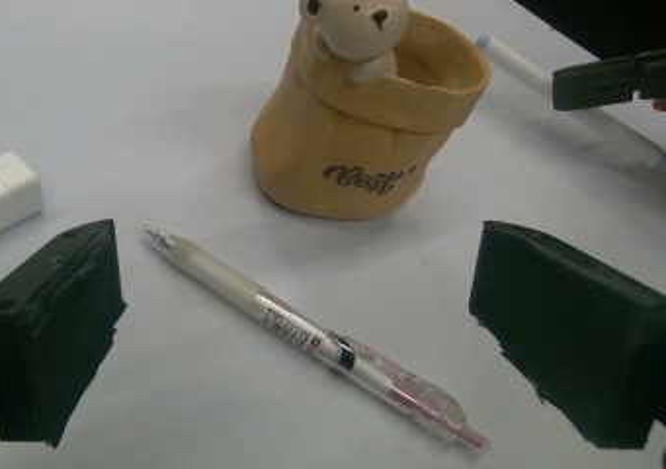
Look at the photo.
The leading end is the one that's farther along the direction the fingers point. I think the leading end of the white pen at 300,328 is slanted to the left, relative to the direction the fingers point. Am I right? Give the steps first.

Ends: left 142,231; right 489,445
Axis, right to left (right, down, forward): x=-0.86, y=-0.50, z=-0.01
Fingers: x=-0.18, y=-0.30, z=0.94
Result: Yes.

